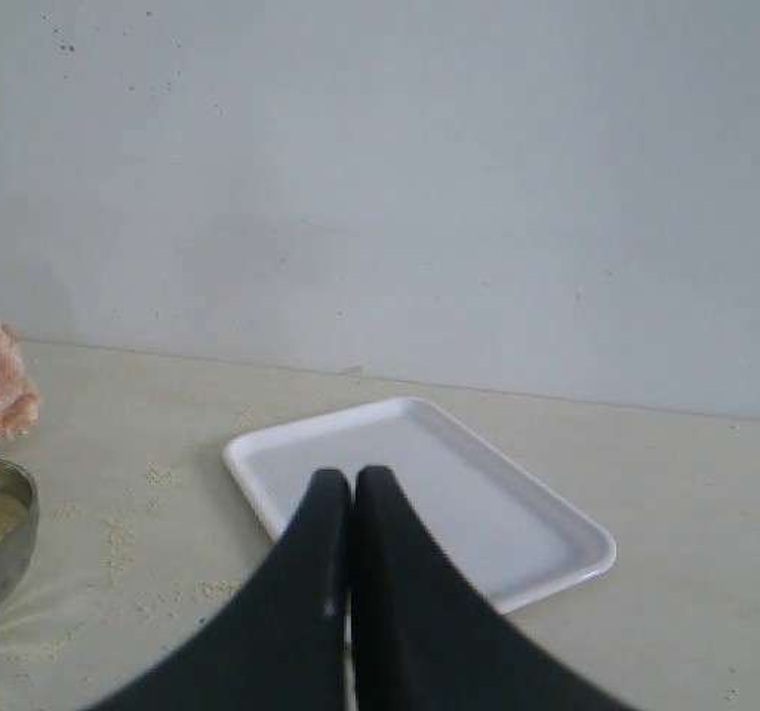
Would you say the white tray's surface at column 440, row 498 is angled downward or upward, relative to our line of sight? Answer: Up
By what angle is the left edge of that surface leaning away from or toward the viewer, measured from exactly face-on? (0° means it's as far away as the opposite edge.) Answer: Toward by 4°
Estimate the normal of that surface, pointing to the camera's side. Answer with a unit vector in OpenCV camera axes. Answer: [0.00, -0.92, -0.39]
